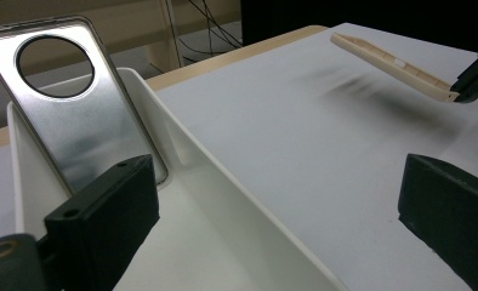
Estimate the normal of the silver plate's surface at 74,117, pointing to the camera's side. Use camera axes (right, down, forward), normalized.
x=0.48, y=-0.04, z=-0.88

